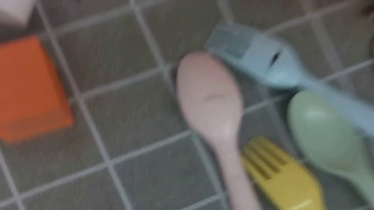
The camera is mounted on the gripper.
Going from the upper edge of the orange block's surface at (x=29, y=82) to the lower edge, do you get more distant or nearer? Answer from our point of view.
Nearer

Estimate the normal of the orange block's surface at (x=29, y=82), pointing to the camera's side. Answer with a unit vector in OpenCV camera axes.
(0.03, -0.34, -0.94)

